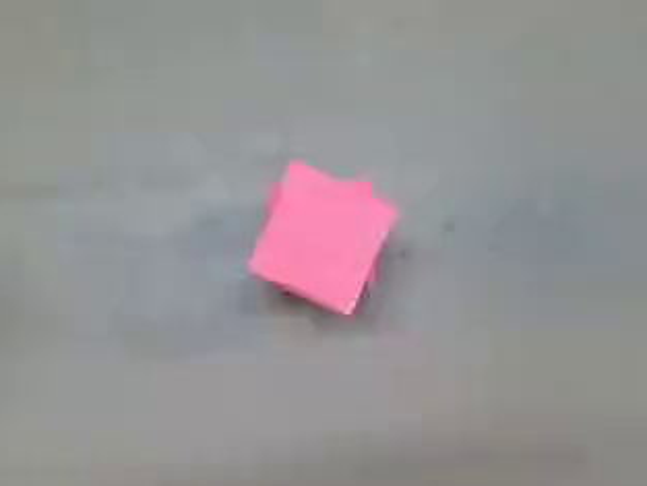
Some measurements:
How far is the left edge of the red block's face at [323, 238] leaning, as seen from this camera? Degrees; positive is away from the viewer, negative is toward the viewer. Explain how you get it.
Normal (right, down, forward): x=-0.01, y=-0.09, z=-1.00
Result: 0
